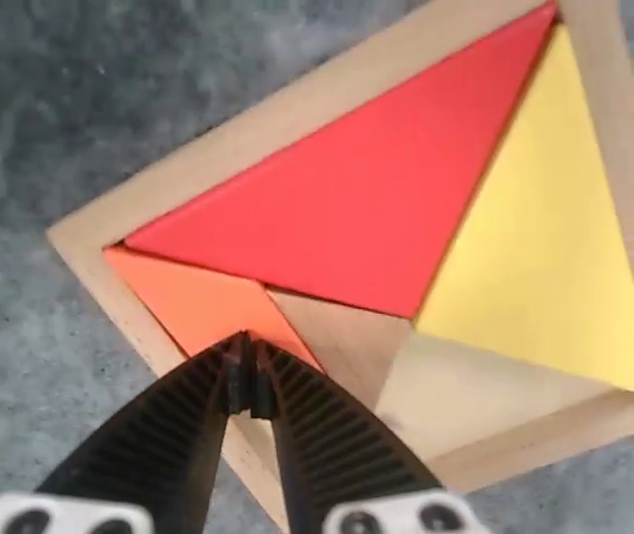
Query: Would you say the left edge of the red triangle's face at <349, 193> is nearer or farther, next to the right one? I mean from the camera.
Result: Nearer.
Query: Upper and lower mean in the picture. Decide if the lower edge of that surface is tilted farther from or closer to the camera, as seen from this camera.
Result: Farther.
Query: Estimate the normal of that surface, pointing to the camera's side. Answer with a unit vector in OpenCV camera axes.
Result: x=0.10, y=0.44, z=-0.89
